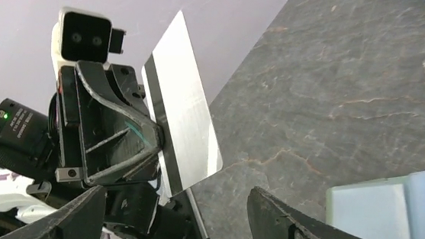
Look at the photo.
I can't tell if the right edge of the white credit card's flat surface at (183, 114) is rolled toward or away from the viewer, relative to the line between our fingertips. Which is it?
Toward the viewer.
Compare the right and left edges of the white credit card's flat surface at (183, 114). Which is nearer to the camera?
The right edge.
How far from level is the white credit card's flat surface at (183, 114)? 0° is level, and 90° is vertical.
27°.
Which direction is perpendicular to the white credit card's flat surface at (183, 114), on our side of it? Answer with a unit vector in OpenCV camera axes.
x=-0.78, y=-0.04, z=-0.63
